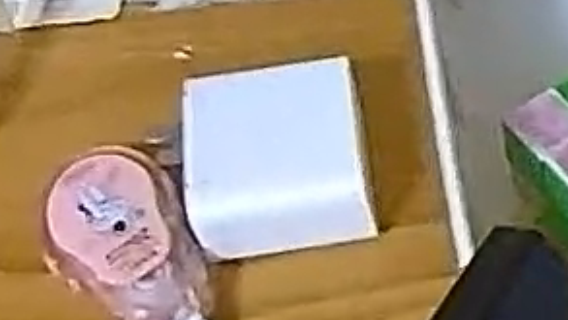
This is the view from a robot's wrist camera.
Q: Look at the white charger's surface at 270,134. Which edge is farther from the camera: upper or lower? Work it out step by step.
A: Normal (right, down, forward): x=-0.20, y=-0.56, z=-0.81
Result: The upper edge.
